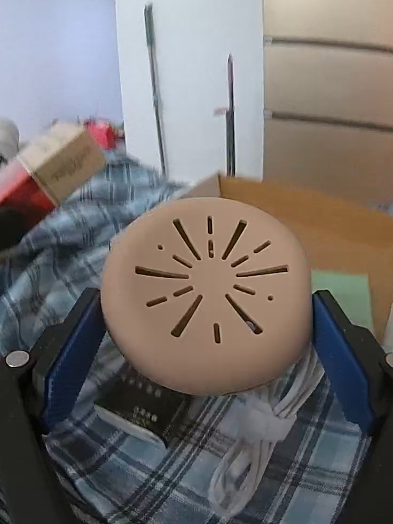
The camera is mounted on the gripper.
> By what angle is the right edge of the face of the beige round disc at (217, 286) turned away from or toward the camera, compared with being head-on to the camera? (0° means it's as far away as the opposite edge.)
away by 4 degrees
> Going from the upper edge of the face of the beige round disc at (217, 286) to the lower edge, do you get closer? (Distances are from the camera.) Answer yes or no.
yes
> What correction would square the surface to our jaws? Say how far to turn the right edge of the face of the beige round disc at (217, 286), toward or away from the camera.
turn it toward the camera by 2 degrees
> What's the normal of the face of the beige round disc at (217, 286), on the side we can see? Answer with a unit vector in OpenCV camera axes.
[0.02, -0.56, -0.83]
